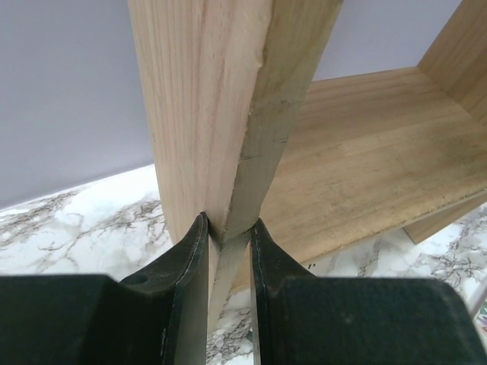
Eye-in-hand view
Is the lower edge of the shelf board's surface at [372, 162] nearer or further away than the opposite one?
Nearer

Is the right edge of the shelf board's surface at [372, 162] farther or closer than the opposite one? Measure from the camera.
Farther

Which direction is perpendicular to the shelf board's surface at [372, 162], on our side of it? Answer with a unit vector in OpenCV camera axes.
(0.11, -0.59, -0.80)

